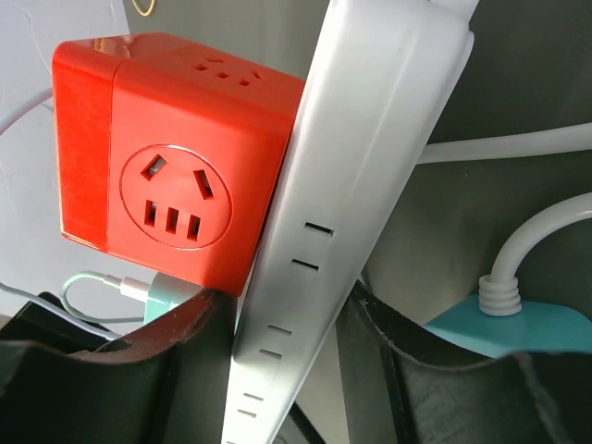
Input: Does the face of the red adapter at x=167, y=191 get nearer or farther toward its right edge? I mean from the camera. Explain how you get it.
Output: Normal (right, down, forward): (-0.13, 0.51, -0.85)
Result: Nearer
